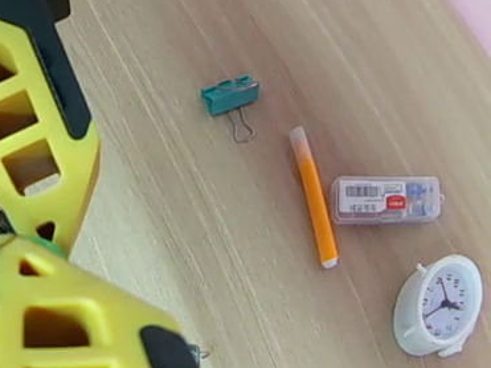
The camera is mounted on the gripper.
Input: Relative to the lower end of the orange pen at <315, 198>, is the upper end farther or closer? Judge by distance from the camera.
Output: Farther.
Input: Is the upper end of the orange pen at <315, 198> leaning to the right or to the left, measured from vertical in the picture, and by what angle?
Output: To the left by 14 degrees.
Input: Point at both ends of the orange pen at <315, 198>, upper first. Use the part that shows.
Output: <295, 128> and <331, 267>
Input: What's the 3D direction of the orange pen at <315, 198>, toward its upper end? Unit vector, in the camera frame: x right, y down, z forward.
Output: [-0.26, -0.92, 0.30]
